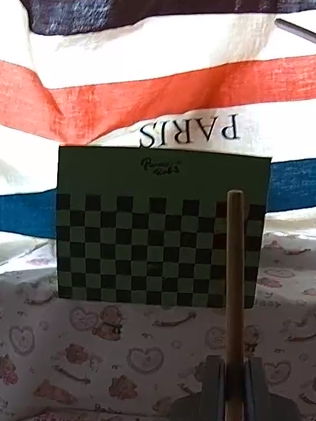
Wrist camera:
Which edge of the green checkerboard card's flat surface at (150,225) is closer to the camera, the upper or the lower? The upper edge.
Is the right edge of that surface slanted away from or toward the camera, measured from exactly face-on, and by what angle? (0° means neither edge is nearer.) Toward the camera by 5°.
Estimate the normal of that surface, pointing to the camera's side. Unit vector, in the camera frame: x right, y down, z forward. (-0.07, 0.16, -0.99)
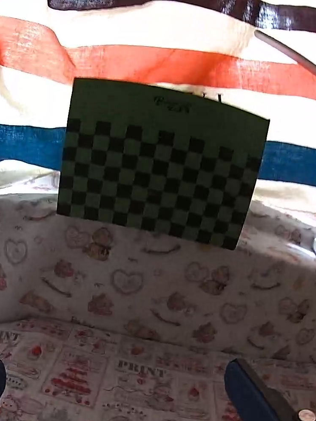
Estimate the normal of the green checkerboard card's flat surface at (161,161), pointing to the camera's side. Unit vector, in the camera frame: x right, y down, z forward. (0.02, 0.25, -0.97)
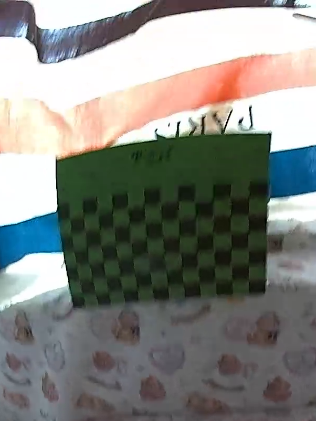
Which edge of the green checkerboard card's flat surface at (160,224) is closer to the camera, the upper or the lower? The upper edge.
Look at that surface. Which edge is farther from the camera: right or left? The left edge.
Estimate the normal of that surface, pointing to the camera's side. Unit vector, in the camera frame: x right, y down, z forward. (-0.23, 0.14, -0.96)
